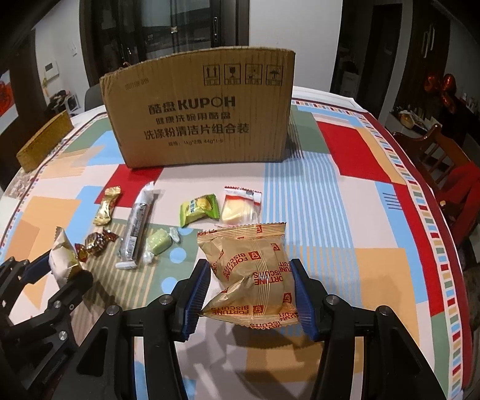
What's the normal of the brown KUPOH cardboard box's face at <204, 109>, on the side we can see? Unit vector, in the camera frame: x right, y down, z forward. [-0.01, 0.74, -0.67]
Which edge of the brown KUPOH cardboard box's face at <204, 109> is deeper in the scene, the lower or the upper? Lower
